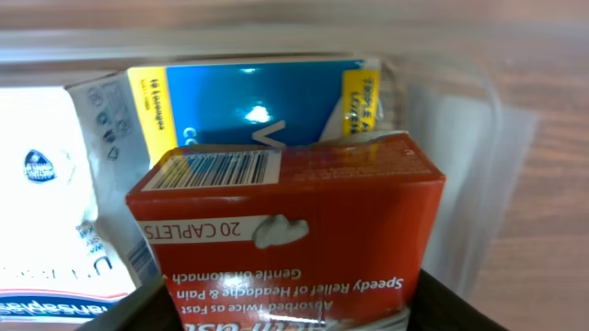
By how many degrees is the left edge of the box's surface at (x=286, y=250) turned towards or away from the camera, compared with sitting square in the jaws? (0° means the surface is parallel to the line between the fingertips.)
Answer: 1 degree towards.
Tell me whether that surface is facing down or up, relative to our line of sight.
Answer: Down.
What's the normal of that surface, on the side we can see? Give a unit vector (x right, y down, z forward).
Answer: (0.03, 0.38, -0.92)
